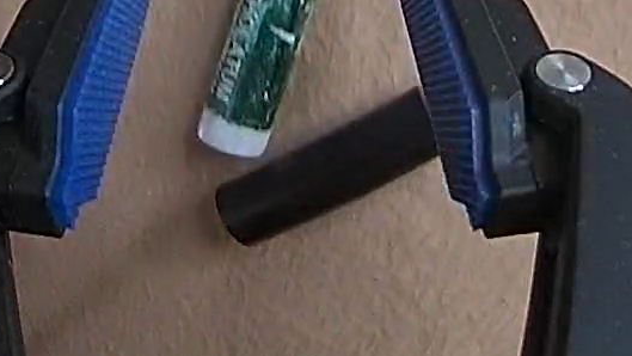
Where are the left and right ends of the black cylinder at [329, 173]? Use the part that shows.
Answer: [221, 224] and [434, 116]
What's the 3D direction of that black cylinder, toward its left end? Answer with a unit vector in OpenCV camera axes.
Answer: (-0.86, 0.45, 0.24)
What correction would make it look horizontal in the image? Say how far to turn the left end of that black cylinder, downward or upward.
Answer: Turn it upward by 27°
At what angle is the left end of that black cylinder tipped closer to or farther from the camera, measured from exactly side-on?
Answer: Farther from the camera by 13°
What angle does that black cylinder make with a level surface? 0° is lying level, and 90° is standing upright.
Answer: 2°
